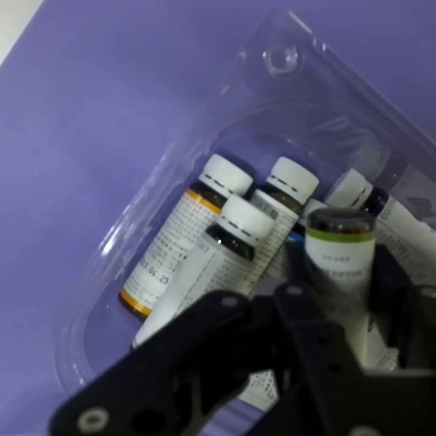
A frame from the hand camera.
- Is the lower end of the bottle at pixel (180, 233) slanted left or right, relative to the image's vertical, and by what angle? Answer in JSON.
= {"direction": "left", "degrees": 34}
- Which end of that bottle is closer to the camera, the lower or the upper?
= Upper.
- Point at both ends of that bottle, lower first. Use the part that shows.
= (128, 309) and (229, 161)
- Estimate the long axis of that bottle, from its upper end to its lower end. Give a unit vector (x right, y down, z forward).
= x=-0.56, y=0.83, z=0.07
